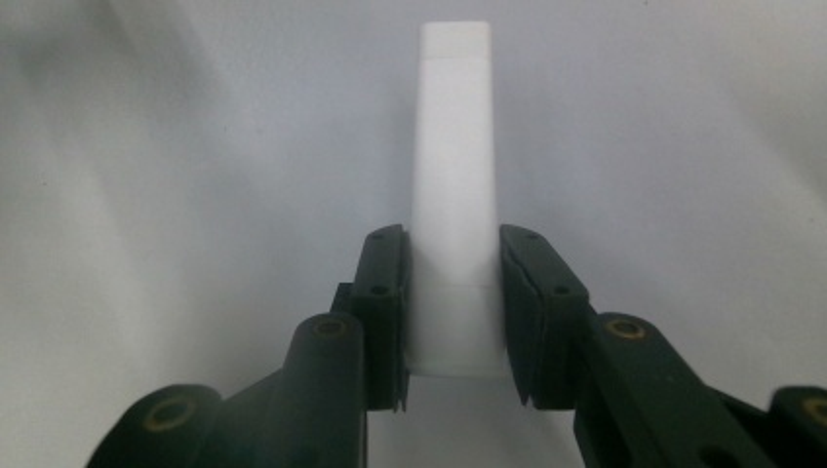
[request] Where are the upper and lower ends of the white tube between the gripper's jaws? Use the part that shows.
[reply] column 453, row 23 and column 455, row 374
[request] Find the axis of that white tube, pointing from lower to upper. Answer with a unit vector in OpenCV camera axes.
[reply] [0.02, -0.97, 0.24]
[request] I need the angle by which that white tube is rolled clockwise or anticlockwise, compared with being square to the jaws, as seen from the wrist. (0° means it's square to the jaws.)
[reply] 1° clockwise
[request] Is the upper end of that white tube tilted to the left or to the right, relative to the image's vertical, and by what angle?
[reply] 0°
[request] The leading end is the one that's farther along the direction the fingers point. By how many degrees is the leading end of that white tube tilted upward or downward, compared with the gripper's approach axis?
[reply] 58° upward
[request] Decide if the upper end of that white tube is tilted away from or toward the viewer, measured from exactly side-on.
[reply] away from the viewer
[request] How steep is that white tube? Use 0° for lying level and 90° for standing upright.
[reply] 1°
